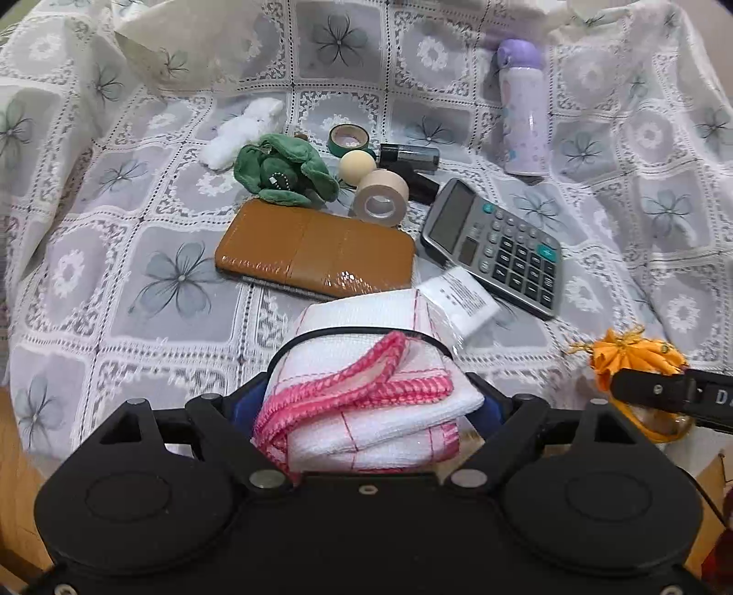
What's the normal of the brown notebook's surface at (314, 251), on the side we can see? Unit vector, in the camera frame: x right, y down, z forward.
x=0.16, y=-0.51, z=-0.84

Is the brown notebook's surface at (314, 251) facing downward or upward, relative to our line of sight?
upward

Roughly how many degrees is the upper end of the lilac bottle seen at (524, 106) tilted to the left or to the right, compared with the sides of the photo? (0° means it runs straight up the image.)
to the left by 3 degrees

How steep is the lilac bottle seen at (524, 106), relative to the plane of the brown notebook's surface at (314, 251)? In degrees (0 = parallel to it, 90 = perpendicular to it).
55 degrees

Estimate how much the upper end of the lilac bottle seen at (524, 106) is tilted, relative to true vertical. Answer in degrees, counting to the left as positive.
27

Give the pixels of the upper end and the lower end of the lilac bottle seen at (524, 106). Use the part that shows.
(518, 39) and (525, 175)

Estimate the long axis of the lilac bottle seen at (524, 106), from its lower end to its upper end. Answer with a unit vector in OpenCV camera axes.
x=-0.08, y=-0.89, z=-0.45

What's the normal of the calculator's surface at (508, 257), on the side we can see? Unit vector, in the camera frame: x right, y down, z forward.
x=0.17, y=-0.54, z=-0.83

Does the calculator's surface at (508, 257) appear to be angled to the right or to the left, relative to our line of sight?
to the right

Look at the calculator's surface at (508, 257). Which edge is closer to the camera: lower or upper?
the lower edge

